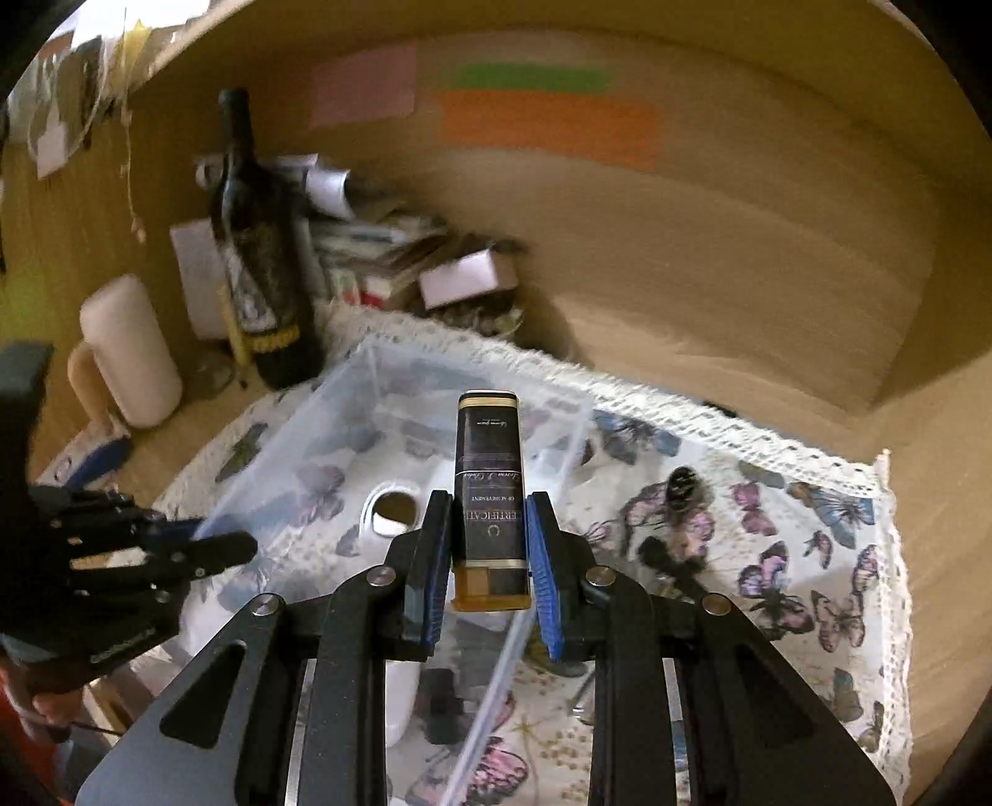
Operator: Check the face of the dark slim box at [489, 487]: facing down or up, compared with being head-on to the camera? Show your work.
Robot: Normal (right, down, forward): x=0.03, y=-0.58, z=-0.81
Result: up
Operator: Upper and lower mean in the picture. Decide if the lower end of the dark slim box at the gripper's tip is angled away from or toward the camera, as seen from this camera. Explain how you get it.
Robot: Ends: lower [491, 612]; upper [485, 390]
Axis, upper to lower (right, down, forward): x=0.03, y=0.82, z=-0.58
Result: toward
